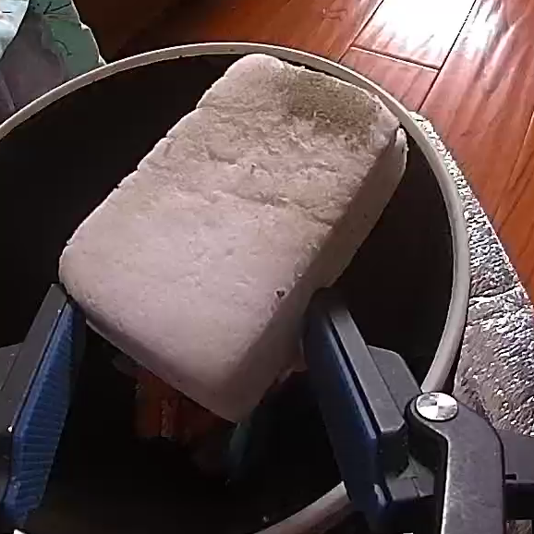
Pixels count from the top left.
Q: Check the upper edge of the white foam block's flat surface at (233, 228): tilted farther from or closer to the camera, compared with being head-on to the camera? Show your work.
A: Normal (right, down, forward): x=-0.09, y=-0.48, z=-0.87
Result: Farther from the camera.
